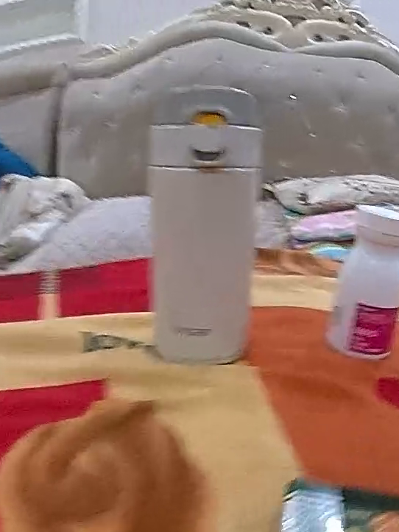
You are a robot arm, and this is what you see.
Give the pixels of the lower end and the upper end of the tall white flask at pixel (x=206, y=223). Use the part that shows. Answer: (x=203, y=363) and (x=210, y=87)
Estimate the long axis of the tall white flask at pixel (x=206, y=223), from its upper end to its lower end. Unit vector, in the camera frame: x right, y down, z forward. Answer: [-0.01, 0.94, 0.34]
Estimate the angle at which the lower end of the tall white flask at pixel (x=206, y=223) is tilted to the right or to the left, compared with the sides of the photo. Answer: 1° to the left
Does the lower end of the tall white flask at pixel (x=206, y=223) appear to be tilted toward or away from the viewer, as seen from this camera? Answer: away from the viewer
